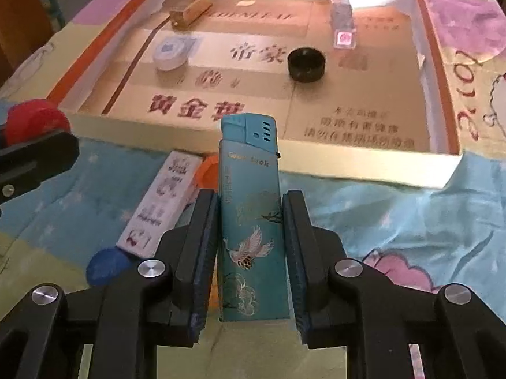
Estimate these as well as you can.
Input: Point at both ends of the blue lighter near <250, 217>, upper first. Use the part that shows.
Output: <248, 114> and <252, 320>
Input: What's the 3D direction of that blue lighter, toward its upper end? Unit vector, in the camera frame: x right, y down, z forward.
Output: x=-0.02, y=-0.91, z=0.41
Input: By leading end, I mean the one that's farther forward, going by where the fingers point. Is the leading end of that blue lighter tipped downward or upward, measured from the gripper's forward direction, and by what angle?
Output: up by 38°
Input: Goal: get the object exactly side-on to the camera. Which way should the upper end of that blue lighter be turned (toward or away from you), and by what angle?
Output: turn it toward me by 22°
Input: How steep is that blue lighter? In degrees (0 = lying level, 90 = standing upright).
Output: 7°
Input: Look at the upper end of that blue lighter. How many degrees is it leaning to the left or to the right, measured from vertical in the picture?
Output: left by 1°
